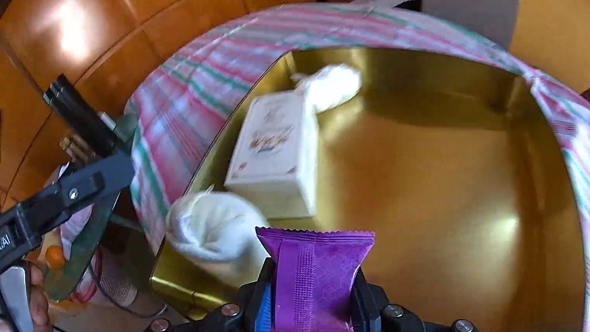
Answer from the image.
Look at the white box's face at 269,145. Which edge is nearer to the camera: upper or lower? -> The lower edge
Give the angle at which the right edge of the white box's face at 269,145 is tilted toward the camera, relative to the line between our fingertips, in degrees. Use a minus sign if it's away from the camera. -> 11
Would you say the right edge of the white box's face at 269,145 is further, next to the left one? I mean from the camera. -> Nope
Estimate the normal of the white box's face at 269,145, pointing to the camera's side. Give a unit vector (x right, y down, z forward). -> [-0.24, -0.60, -0.76]
